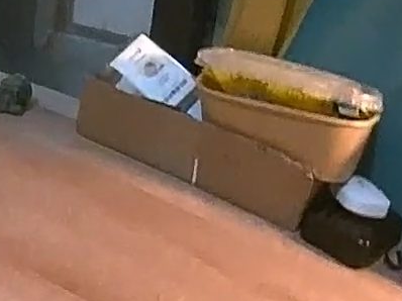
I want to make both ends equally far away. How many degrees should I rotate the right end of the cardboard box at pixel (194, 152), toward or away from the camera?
Turn it away from the camera by 21 degrees.
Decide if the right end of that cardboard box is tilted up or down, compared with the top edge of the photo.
Down.
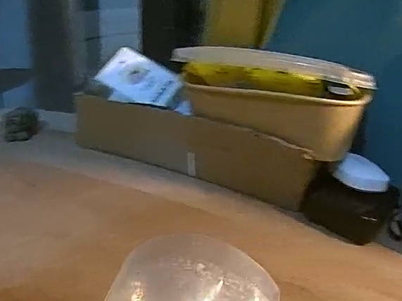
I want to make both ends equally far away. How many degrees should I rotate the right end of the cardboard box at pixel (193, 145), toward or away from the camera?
Turn it away from the camera by 24 degrees.
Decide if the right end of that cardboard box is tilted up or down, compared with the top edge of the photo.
Down.
